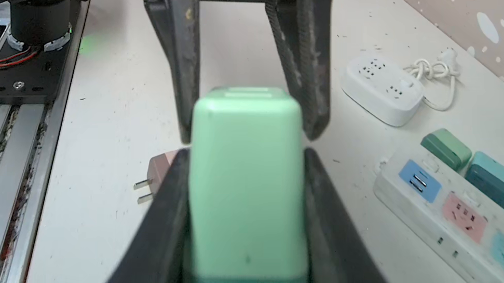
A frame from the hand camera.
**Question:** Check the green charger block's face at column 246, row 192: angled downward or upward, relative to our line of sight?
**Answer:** down

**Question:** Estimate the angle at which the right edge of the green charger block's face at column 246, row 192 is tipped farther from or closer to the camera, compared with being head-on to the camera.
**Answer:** 0°

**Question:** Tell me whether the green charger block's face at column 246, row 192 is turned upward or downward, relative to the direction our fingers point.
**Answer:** up

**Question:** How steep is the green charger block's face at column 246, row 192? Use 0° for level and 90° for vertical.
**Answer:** 52°

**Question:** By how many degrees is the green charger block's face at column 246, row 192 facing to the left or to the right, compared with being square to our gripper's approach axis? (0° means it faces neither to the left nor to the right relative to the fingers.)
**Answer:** 0°

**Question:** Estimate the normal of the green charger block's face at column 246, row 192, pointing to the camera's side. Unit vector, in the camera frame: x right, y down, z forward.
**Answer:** [0.02, 0.15, -0.99]

